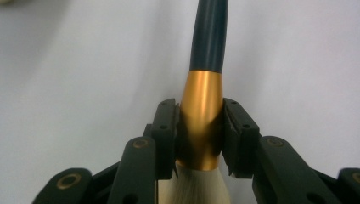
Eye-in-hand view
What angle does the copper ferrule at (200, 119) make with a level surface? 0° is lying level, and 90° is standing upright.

5 degrees

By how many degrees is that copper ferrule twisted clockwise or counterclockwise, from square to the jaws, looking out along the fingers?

1 degree CW

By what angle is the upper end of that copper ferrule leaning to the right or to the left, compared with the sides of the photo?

2 degrees right

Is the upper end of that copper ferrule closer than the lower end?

yes

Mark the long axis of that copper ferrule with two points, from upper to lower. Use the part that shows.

(201, 70) and (198, 170)

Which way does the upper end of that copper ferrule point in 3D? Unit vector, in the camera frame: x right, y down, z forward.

(0.02, -1.00, -0.08)

